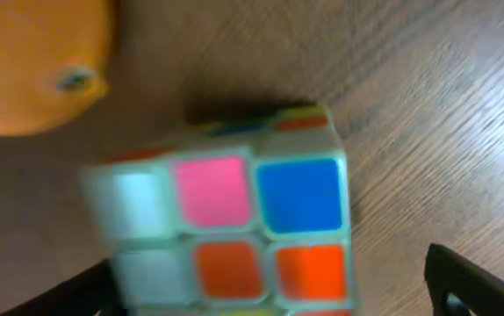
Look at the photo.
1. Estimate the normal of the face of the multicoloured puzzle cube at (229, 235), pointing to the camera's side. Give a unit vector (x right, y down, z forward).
x=-0.18, y=0.31, z=-0.93
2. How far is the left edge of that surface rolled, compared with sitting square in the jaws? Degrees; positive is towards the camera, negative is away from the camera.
-5
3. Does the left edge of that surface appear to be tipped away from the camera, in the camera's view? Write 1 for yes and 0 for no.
1
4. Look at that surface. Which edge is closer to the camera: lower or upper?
the upper edge
